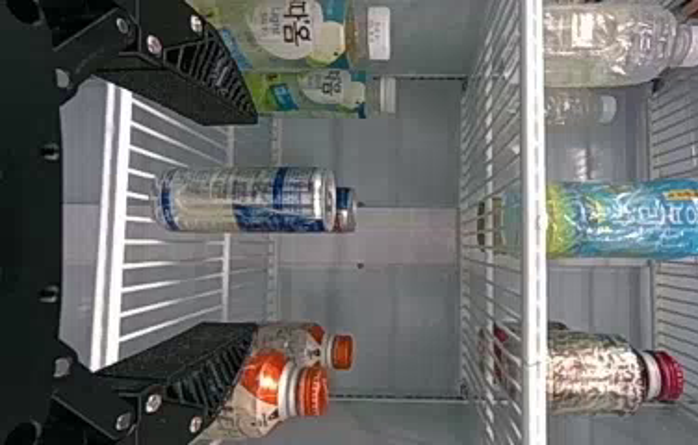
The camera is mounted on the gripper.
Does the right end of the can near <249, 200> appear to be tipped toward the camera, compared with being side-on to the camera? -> Yes.
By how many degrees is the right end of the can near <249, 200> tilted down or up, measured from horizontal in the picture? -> Up by 2 deg.
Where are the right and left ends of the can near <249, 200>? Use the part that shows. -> <334, 196> and <152, 204>
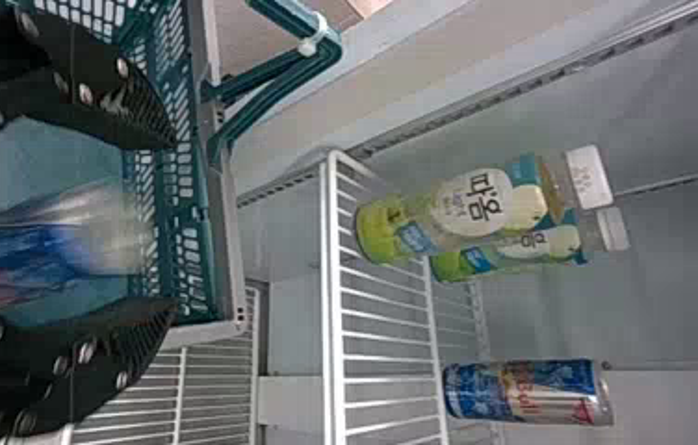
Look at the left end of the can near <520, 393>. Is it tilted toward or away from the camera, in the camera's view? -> Away from the camera.
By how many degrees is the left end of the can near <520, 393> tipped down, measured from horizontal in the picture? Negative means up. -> -1
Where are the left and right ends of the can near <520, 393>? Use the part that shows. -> <445, 392> and <608, 394>
